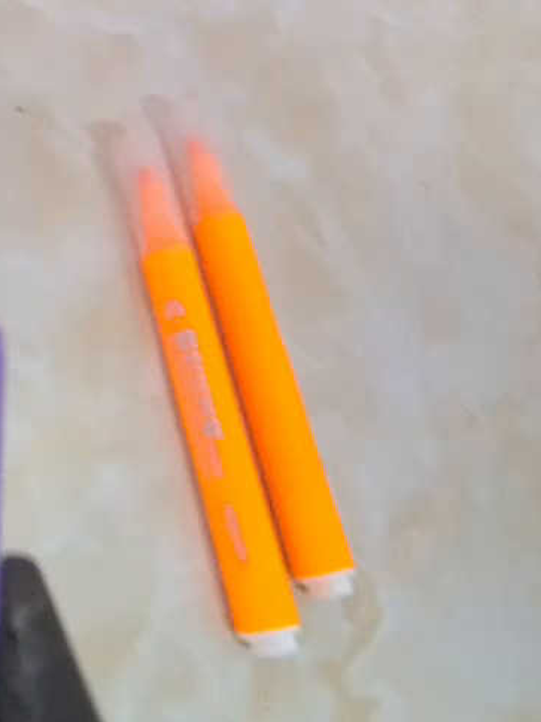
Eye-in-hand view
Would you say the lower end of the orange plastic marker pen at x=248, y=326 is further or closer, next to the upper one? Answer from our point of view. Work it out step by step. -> Ends: lower x=330, y=597; upper x=176, y=91
Axis, upper to lower (right, down, forward): (0.27, 0.95, -0.18)
Result: closer
